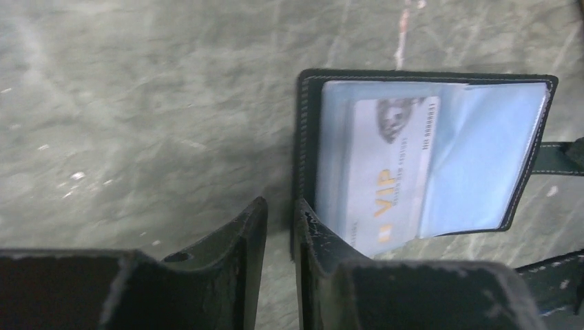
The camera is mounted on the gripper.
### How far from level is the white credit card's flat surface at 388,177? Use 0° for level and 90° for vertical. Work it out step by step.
Normal (right, down, forward): x=0.38, y=0.32, z=-0.87
Up: x=0.34, y=0.32, z=-0.88
Result: 3°

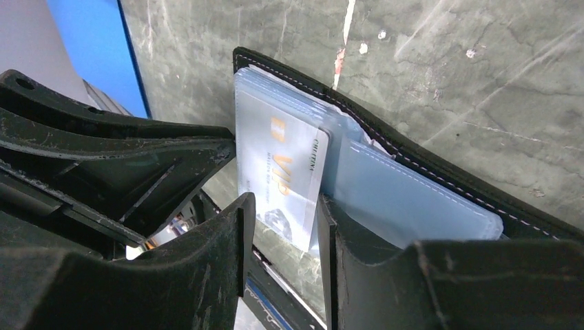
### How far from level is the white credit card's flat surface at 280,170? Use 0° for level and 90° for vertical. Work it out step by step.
Normal (right, down, forward): x=-0.66, y=0.44, z=-0.61
Up: x=-0.72, y=0.40, z=-0.56
Result: 5°

